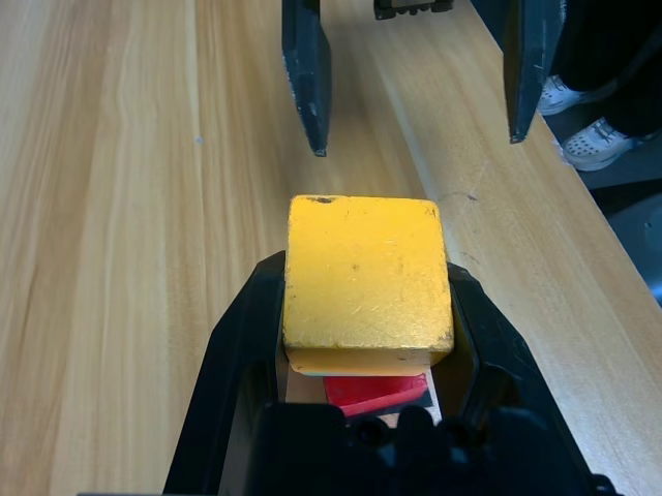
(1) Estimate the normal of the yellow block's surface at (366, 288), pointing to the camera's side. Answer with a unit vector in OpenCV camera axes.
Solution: x=0.02, y=-0.39, z=-0.92
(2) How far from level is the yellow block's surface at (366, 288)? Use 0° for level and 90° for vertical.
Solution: 9 degrees
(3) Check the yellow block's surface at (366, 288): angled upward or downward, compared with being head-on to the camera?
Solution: up
